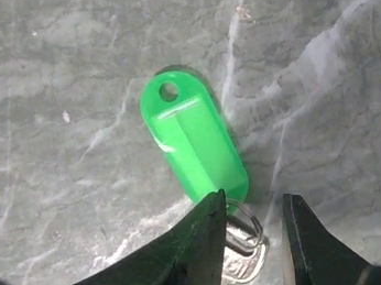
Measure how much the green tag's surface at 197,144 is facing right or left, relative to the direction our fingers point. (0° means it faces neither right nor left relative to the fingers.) left by 4 degrees
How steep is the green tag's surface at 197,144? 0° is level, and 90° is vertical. 3 degrees
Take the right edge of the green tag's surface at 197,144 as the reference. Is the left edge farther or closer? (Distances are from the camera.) farther
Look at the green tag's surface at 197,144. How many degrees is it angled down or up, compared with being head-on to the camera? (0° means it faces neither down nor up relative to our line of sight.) down by 16 degrees
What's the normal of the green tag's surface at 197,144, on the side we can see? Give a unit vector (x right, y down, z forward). x=-0.23, y=0.27, z=-0.94
